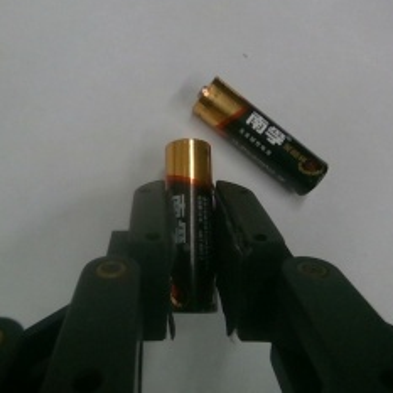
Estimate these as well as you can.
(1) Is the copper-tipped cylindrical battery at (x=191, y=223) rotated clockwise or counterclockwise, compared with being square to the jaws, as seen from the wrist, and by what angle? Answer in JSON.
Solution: {"direction": "CCW", "degrees": 2}
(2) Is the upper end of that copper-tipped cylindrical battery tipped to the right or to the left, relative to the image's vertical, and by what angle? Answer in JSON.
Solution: {"direction": "left", "degrees": 2}
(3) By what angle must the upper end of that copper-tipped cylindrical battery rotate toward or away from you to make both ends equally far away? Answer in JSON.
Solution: {"turn": "toward", "degrees": 7}
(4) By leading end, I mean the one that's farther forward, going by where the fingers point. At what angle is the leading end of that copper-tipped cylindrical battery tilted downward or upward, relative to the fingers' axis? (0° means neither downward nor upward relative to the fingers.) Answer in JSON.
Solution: {"direction": "up", "degrees": 59}
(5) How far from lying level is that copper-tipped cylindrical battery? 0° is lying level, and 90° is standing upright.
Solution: 3°
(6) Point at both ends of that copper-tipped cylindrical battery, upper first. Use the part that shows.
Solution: (x=188, y=138) and (x=195, y=311)
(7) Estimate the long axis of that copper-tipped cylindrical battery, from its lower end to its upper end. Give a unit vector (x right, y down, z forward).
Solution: (-0.05, -0.98, 0.19)
